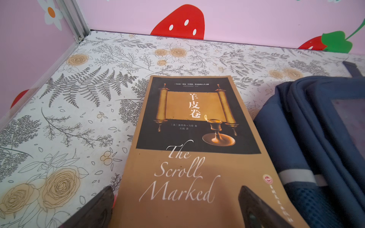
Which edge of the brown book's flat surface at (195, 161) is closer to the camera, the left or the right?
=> the left edge
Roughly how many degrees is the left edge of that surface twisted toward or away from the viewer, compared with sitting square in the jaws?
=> toward the viewer by 3°
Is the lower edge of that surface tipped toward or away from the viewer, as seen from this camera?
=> toward the viewer
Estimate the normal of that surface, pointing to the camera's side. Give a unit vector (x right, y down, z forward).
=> [0.09, -0.72, -0.68]
